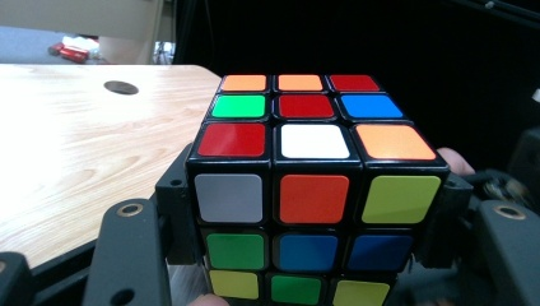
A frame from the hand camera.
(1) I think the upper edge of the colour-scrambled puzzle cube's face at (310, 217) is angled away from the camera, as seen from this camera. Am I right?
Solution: no
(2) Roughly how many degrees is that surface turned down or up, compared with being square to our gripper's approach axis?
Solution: 12° down
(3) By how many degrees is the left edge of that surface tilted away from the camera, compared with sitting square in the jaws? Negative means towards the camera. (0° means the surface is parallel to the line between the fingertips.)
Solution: 2
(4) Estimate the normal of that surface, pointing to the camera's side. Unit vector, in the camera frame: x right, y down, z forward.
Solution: (-0.04, 0.49, -0.87)
